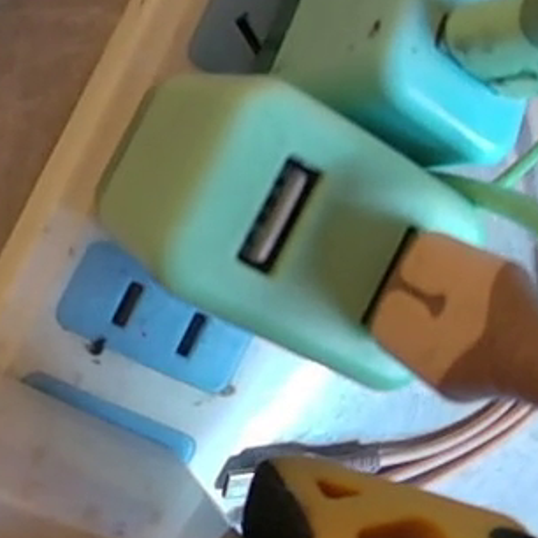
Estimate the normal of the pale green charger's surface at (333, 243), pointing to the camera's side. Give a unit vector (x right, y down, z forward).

[0.20, 0.14, -0.97]

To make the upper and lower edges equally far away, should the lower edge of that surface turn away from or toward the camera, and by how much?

Turn it 6° toward the camera

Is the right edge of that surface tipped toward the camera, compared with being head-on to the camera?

No

